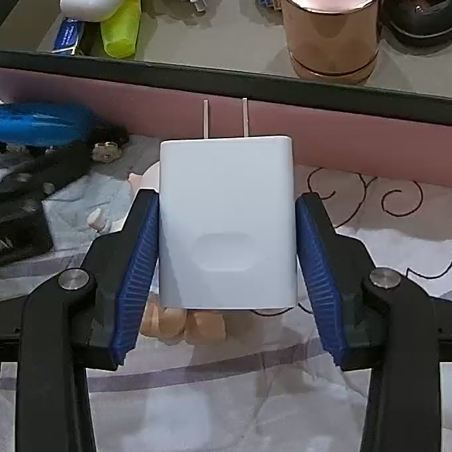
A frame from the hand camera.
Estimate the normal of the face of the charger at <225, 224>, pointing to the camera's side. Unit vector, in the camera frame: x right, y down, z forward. x=-0.10, y=-0.02, z=-0.99
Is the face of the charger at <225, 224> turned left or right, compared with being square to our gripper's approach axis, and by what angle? 7 degrees left
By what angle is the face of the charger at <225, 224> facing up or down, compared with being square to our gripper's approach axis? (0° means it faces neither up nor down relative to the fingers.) 33 degrees up
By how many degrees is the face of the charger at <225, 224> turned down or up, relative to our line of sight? 1 degree up
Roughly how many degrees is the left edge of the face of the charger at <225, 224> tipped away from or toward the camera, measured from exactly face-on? 6 degrees away
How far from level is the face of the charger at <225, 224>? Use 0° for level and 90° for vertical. 16 degrees
